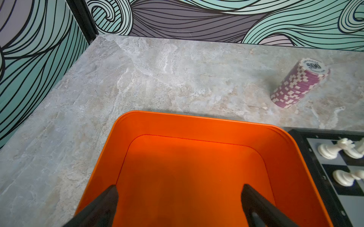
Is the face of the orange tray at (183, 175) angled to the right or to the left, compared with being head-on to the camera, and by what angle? 3 degrees right
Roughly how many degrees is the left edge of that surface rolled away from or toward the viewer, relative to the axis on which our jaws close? 1 degree toward
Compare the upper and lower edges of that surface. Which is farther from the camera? Upper
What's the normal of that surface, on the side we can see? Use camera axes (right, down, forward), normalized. x=0.04, y=-0.60, z=-0.80
